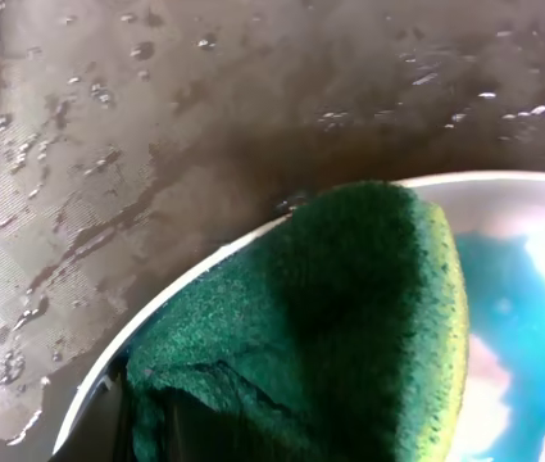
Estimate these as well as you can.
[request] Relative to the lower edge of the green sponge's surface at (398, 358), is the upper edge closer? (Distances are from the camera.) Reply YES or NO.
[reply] YES
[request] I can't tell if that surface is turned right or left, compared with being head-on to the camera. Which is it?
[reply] right
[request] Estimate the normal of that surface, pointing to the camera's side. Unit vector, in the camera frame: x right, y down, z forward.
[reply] x=0.17, y=0.16, z=-0.97
